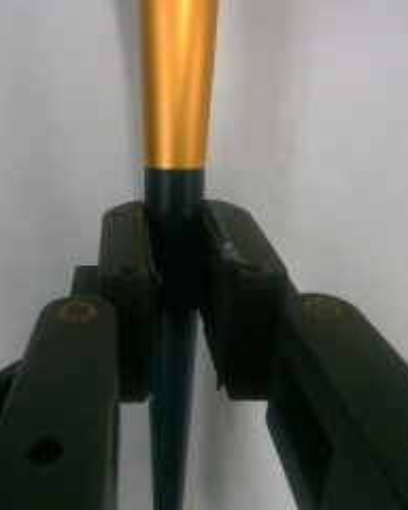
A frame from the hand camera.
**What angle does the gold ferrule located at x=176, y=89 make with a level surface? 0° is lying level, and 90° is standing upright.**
12 degrees

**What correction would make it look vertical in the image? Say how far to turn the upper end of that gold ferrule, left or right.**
turn it left by 2 degrees

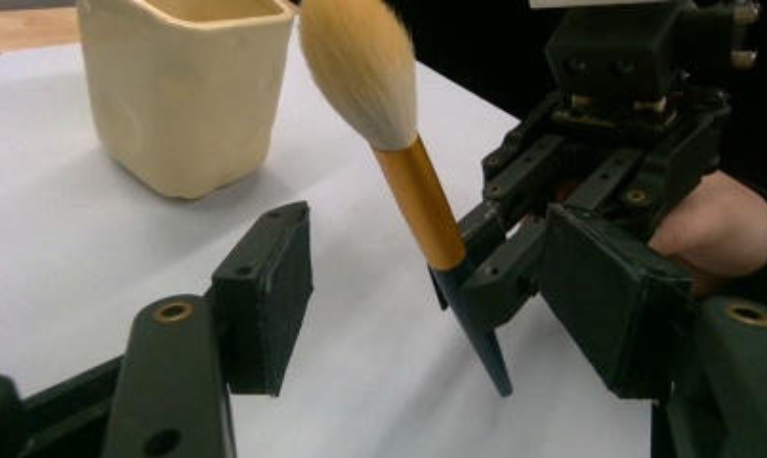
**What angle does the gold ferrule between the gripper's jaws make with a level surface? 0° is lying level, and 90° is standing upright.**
49 degrees

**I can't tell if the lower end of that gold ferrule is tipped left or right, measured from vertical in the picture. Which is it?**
right

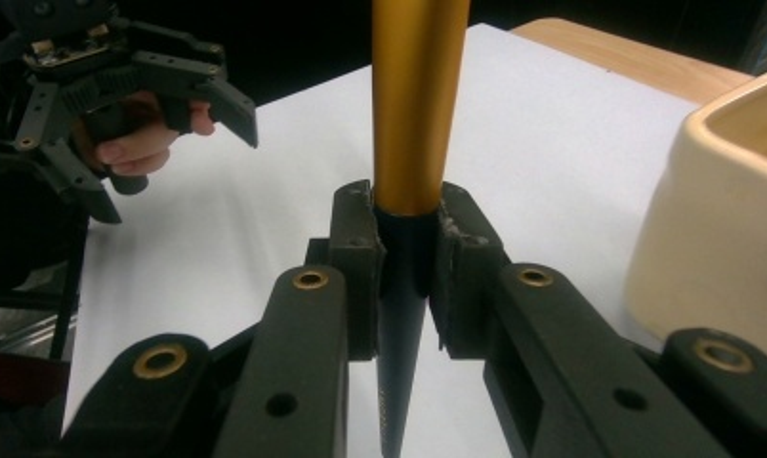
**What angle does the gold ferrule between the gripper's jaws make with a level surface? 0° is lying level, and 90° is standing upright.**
79 degrees

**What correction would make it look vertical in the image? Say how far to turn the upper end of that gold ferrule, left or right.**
turn it left by 2 degrees

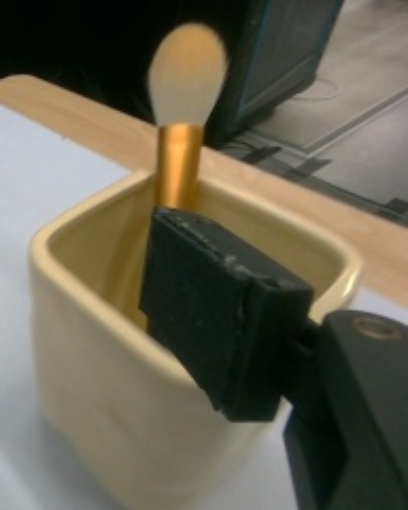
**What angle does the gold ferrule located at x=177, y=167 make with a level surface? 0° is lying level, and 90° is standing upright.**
56 degrees

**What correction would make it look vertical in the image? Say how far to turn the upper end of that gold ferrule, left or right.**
turn it left by 6 degrees

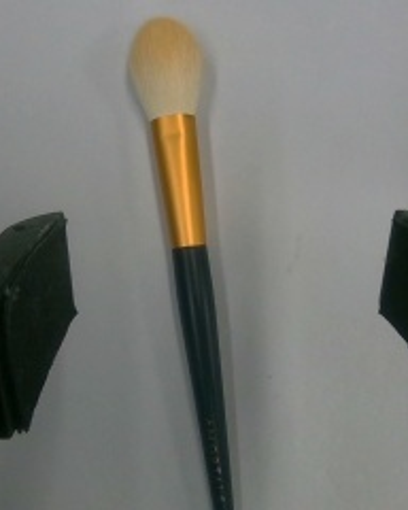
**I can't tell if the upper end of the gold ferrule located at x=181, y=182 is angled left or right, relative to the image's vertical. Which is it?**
left

